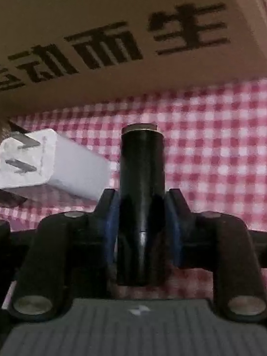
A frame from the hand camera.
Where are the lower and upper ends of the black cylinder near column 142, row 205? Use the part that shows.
column 142, row 286 and column 142, row 123
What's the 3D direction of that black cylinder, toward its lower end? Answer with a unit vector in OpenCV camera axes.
(-0.01, 0.91, -0.42)
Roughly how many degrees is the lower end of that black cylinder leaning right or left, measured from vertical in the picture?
0 degrees
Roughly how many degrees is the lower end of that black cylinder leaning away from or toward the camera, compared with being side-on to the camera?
22 degrees toward
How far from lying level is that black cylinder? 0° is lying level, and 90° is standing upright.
8 degrees
